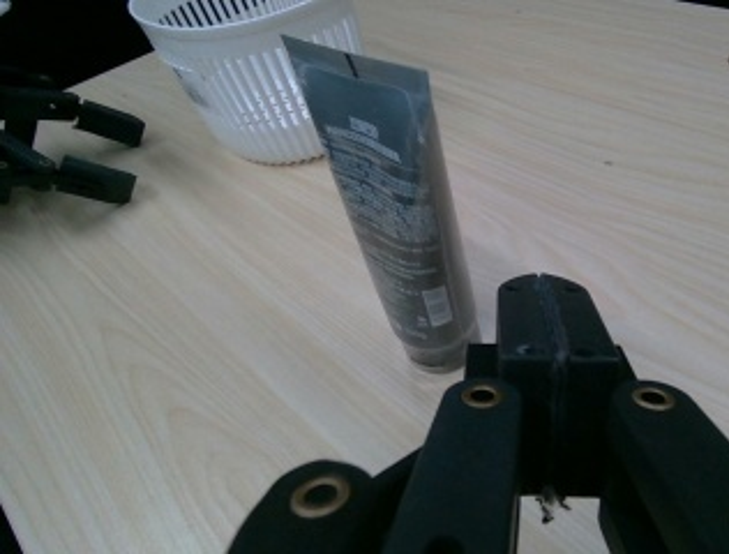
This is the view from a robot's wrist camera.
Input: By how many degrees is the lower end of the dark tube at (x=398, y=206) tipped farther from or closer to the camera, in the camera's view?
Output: farther from the camera by 35 deg
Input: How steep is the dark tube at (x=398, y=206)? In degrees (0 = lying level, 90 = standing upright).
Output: 83 deg
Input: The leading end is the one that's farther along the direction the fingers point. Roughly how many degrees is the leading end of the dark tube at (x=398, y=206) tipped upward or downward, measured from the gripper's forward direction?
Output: downward by 67 deg
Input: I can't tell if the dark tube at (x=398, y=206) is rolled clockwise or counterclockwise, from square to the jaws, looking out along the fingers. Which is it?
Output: counterclockwise
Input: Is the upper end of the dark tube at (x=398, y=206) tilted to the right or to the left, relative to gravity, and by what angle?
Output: to the right by 1 deg
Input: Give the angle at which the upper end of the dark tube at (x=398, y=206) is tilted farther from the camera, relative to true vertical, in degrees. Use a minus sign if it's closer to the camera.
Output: 7
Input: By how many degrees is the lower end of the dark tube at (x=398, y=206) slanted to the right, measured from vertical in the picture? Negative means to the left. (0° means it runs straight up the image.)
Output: 17
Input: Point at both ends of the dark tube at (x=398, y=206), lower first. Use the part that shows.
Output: (x=448, y=371) and (x=342, y=20)
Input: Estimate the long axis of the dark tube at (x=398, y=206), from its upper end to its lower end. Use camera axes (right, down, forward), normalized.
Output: (0.29, 0.74, 0.60)
